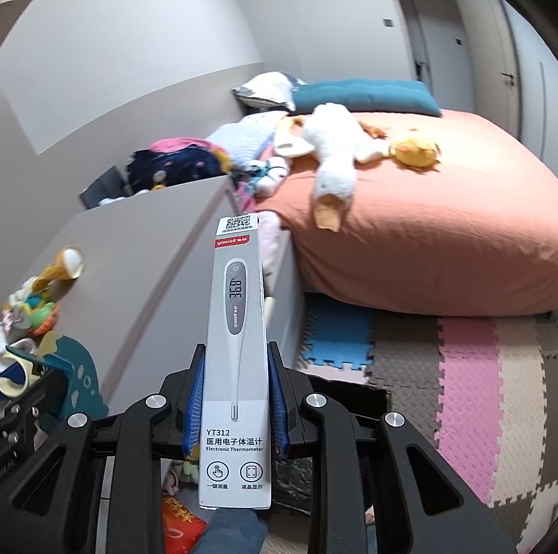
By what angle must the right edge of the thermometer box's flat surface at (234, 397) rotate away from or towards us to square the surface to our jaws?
turn it 9 degrees away from us

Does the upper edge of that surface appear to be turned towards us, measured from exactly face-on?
nope

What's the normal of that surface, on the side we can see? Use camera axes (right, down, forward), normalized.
x=-0.04, y=-0.65, z=-0.76

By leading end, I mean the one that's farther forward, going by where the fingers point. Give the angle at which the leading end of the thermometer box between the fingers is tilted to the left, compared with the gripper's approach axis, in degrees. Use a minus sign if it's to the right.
-1

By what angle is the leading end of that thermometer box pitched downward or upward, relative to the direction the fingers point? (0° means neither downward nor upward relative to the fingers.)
36 degrees upward

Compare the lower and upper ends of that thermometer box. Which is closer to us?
the lower end

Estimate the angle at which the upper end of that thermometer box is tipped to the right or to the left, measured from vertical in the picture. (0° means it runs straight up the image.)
1 degree to the right

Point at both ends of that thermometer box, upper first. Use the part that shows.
(237, 213) and (234, 509)

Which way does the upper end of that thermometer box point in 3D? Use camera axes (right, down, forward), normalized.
x=-0.09, y=-0.76, z=0.65

